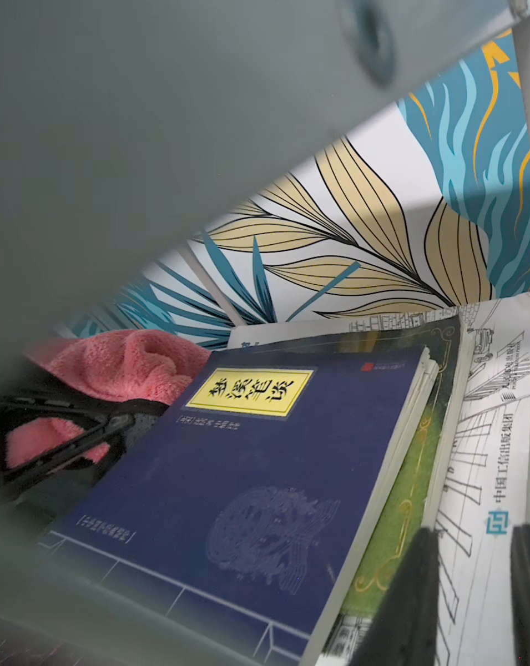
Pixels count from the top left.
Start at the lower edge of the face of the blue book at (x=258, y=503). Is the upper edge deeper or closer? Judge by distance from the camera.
deeper

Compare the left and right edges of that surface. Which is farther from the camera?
left

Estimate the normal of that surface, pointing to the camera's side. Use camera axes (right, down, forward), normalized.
x=-0.56, y=-0.72, z=-0.41

